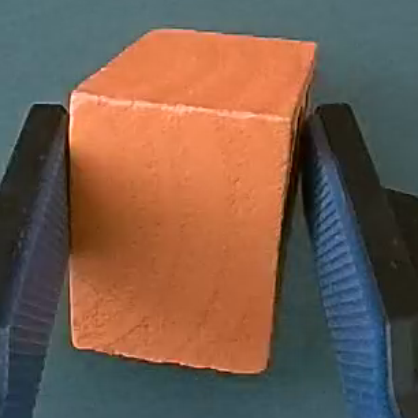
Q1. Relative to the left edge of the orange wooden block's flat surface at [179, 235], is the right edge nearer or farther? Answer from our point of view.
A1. Nearer.

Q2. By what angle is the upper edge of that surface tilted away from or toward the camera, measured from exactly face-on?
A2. Toward by 29 degrees.

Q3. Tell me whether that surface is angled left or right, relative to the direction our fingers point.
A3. Left.

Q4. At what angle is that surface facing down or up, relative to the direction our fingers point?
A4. Up by 8 degrees.

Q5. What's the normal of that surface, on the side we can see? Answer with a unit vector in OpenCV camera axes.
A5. x=-0.18, y=0.45, z=-0.88

